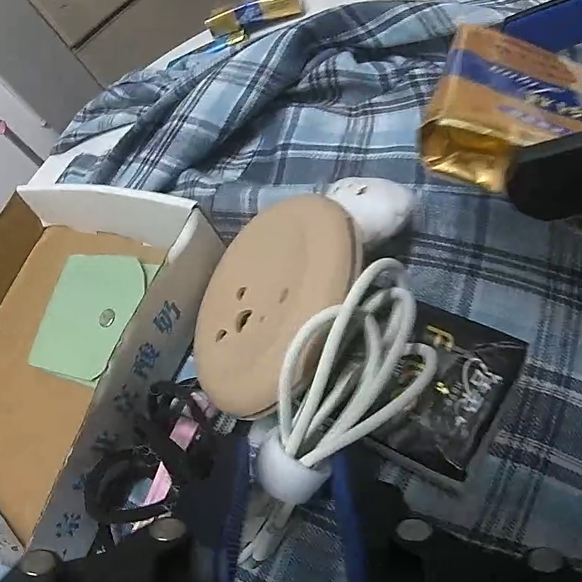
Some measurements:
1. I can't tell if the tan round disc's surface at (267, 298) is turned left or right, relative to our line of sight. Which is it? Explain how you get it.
Normal (right, down, forward): x=-0.71, y=-0.38, z=-0.59
Result: left
